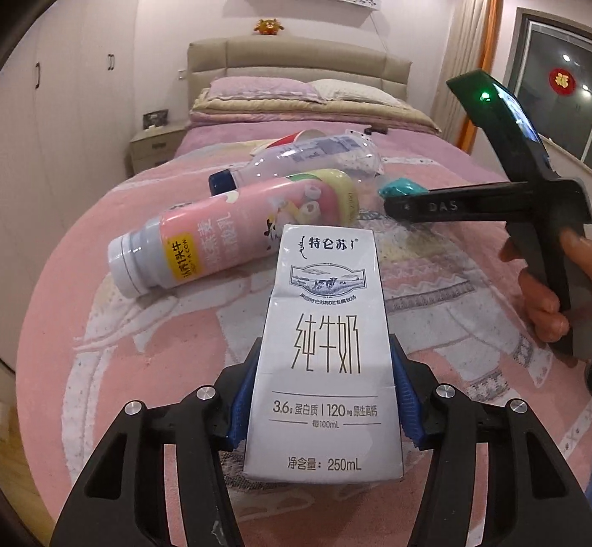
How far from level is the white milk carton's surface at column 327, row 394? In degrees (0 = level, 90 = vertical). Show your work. Normal (right, down, forward): (-0.03, -0.71, -0.70)
Up: (0.03, -0.66, -0.75)
Result: 5 deg.
